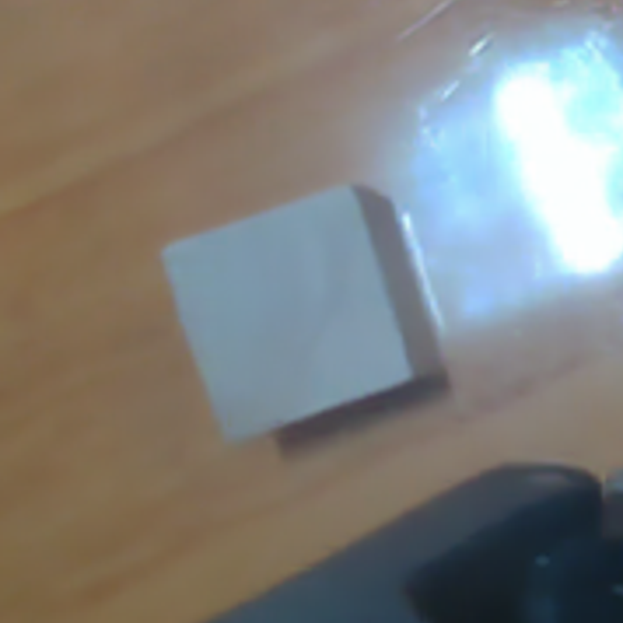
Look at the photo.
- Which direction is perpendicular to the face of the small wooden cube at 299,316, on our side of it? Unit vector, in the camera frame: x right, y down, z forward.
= [-0.21, 0.02, -0.98]
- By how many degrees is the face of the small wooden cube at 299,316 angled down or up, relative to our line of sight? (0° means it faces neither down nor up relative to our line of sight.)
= 1 degree down
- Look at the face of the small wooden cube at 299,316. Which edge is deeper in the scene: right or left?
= the left edge
